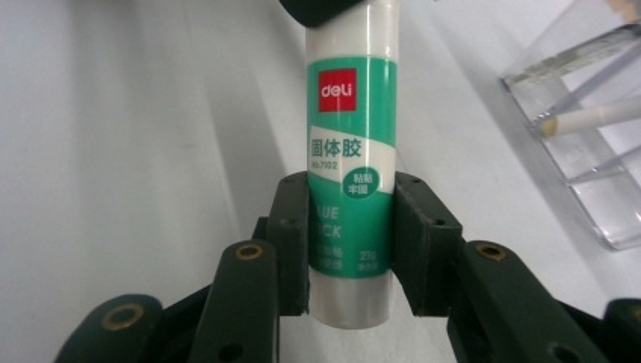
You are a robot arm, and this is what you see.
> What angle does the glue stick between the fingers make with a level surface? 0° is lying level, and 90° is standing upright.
33°.
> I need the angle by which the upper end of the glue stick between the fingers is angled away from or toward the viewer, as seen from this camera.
5° toward the viewer.
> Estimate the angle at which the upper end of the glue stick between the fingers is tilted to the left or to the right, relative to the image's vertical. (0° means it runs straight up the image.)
1° to the right.
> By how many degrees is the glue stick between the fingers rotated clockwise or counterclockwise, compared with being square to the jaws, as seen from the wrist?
0°.
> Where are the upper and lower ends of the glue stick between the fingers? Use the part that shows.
(354, 1) and (348, 328)
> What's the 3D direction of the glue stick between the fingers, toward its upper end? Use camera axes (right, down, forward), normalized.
(0.01, -0.99, -0.12)
